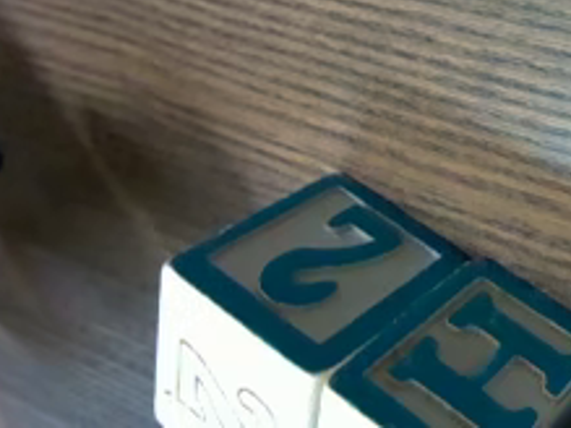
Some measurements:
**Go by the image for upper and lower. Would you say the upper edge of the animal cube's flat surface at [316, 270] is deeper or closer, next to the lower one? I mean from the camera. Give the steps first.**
Normal (right, down, forward): x=0.02, y=-0.76, z=-0.65
Result: deeper

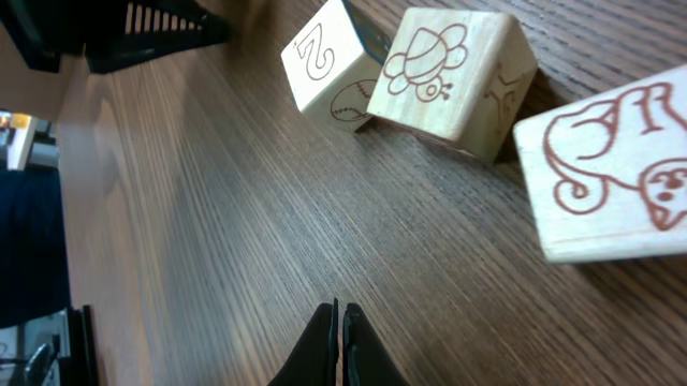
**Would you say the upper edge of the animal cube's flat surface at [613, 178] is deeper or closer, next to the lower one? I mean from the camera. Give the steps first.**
Normal (right, down, forward): x=-0.66, y=-0.11, z=-0.74
Result: deeper

